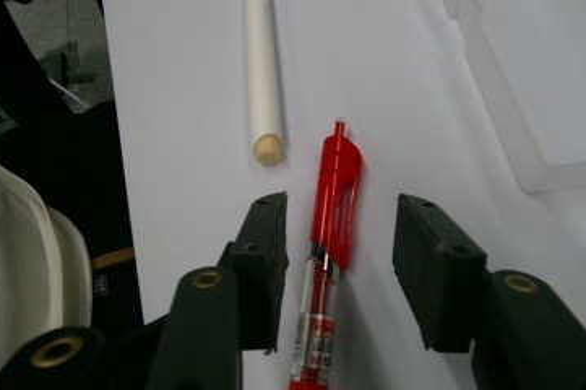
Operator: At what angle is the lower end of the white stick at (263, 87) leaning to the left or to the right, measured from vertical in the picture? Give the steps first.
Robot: Ends: lower (268, 165); upper (258, 0)
Result: right by 3°
